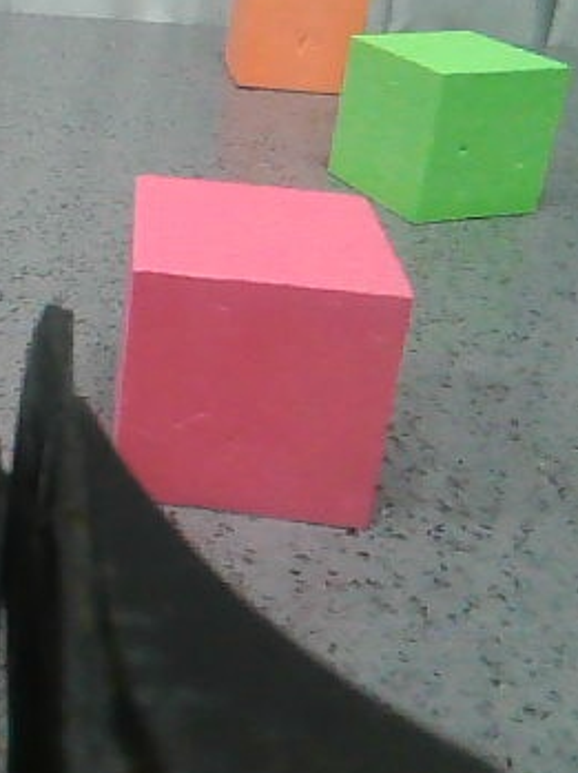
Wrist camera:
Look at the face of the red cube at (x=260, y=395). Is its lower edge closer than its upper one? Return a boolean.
false
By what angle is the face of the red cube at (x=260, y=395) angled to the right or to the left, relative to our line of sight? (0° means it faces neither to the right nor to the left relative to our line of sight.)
right by 4°
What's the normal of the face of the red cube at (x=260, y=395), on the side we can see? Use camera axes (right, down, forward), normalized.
[0.09, 0.50, -0.86]
